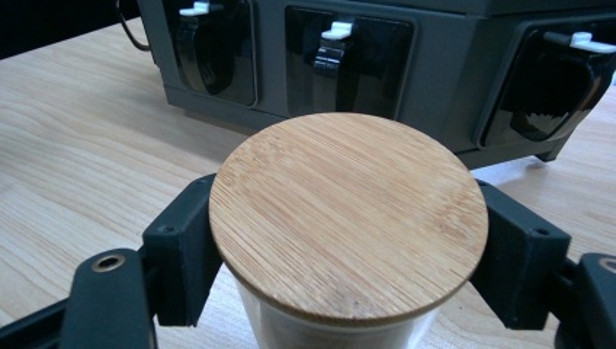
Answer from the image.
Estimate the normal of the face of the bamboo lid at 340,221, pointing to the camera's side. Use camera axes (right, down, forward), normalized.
x=-0.02, y=-0.72, z=-0.69
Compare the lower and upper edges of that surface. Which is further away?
Upper.
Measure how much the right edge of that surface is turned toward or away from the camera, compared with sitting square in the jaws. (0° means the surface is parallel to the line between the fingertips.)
Toward by 2°.
